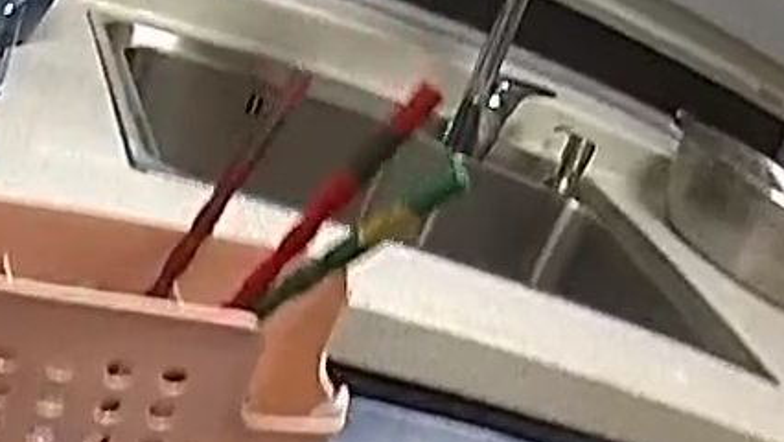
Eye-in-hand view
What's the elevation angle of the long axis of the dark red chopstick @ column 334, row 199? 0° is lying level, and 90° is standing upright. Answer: 68 degrees.
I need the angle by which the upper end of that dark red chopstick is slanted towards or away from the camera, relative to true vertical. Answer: 7 degrees away.
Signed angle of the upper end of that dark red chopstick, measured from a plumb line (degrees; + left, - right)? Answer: -21
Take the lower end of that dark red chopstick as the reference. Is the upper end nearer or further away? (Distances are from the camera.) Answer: Nearer.
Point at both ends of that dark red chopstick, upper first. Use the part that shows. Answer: column 438, row 89 and column 230, row 311
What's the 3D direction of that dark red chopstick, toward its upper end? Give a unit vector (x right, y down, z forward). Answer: x=0.69, y=-0.71, z=-0.15
